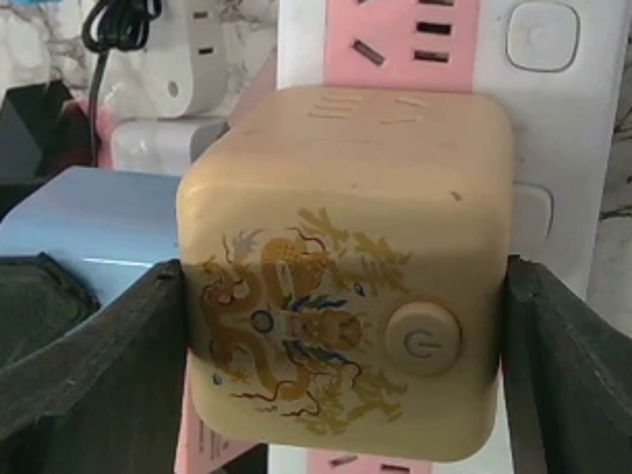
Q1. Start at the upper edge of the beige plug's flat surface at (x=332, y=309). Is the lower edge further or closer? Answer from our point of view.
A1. Further.

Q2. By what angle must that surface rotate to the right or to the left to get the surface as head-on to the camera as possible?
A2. Turn it 15° right.

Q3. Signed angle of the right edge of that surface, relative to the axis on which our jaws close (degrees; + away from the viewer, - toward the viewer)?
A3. -9

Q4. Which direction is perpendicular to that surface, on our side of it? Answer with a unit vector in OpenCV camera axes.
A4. x=-0.25, y=0.35, z=-0.90

